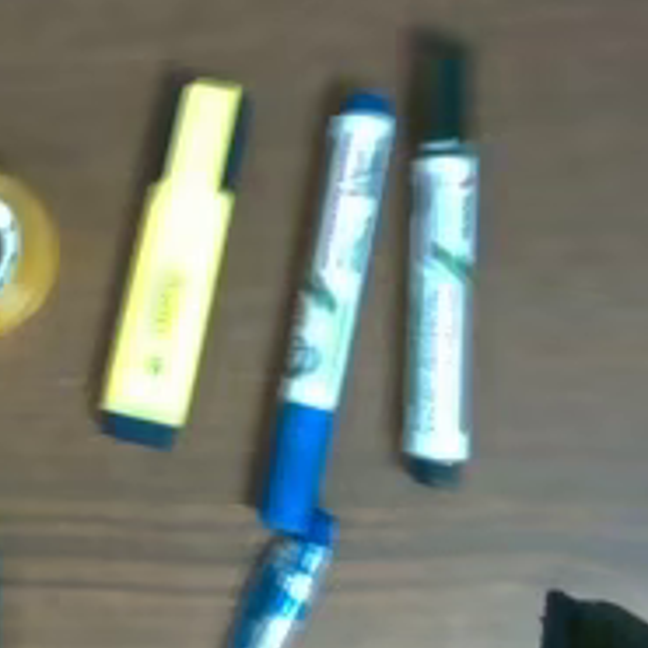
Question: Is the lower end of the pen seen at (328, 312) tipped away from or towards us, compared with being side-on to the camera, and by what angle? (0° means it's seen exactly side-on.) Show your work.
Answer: Ends: lower (281, 532); upper (374, 94)
Axis, upper to lower (right, down, forward): [-0.21, 0.97, -0.10]
Result: Towards us by 7°.

